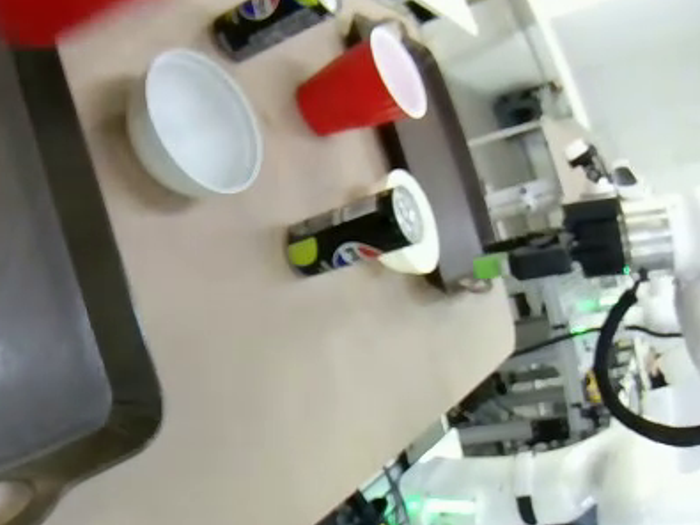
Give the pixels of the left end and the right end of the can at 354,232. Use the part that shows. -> 286,255 and 421,211
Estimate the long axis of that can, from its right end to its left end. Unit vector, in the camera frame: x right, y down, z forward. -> (-0.84, 0.26, 0.48)
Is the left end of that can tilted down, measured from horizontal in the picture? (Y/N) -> Y
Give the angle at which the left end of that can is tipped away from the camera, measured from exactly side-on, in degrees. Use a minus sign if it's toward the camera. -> 28
